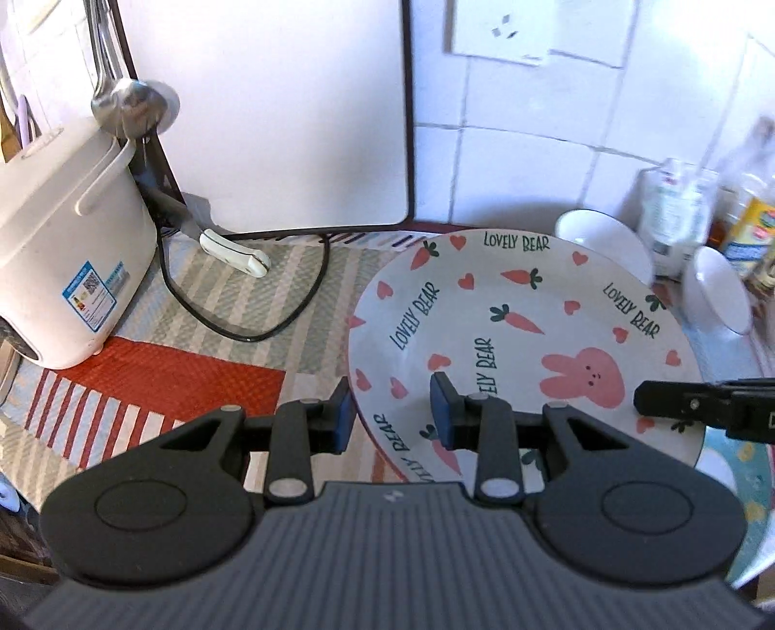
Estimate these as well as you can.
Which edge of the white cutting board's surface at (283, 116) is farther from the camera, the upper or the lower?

Lower.

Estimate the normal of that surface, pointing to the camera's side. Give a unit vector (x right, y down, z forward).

[-0.02, 0.79, -0.61]

